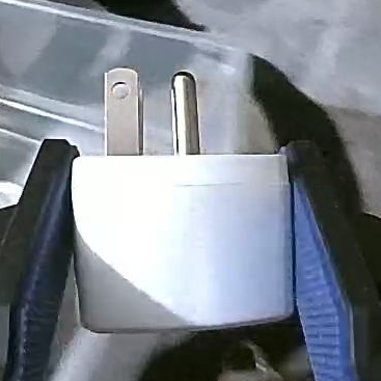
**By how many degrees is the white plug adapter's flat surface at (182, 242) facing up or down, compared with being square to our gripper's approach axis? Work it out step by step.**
Normal (right, down, forward): (0.04, 0.05, -1.00)
Fingers: (-0.03, -0.52, 0.85)
Result: 28° up.

